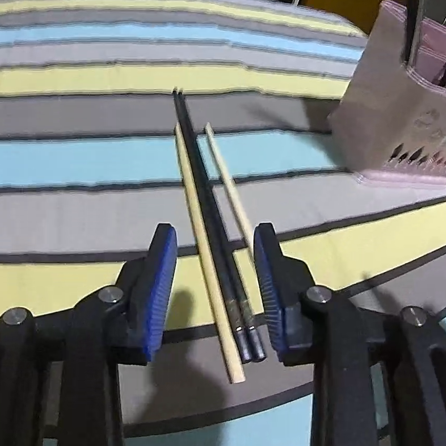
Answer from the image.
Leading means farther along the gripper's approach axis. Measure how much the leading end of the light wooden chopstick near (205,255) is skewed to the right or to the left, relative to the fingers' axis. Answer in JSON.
{"direction": "left", "degrees": 15}

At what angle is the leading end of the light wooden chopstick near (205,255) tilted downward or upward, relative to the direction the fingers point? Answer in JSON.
{"direction": "up", "degrees": 33}

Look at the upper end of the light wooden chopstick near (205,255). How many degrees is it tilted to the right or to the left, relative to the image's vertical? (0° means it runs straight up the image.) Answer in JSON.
{"direction": "left", "degrees": 14}

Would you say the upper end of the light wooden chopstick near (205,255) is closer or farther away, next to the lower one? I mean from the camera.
Farther away.

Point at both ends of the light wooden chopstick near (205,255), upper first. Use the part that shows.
(176,124) and (238,382)

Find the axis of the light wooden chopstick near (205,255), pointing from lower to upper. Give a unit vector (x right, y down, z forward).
x=-0.24, y=-0.86, z=0.46

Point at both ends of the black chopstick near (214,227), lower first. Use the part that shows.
(254,362) and (177,89)

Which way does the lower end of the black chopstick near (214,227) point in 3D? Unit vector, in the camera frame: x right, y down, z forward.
x=0.25, y=0.86, z=-0.45

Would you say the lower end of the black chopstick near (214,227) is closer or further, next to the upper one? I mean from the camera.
Closer.

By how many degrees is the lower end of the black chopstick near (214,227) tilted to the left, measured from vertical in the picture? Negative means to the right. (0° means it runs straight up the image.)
-16

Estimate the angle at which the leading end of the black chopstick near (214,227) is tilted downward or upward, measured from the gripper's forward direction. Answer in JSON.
{"direction": "up", "degrees": 33}

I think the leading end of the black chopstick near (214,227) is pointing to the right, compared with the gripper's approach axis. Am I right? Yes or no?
No.

